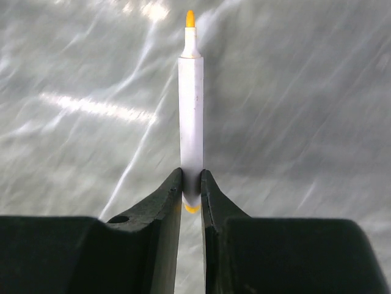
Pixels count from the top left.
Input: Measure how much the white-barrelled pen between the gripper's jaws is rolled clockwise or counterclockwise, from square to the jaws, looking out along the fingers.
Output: 0 degrees
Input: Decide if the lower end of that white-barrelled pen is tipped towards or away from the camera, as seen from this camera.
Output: Away from the camera
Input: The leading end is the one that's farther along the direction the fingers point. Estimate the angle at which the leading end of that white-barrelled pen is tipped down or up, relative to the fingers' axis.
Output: Up by 63 degrees
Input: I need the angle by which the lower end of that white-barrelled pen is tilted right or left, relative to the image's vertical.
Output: Right by 1 degree
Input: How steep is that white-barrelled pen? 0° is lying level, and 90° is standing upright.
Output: 2 degrees
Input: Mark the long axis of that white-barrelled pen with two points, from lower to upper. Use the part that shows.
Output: (192, 212) and (189, 10)
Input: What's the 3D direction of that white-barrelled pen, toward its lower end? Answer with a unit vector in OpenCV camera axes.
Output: x=0.01, y=0.92, z=0.40
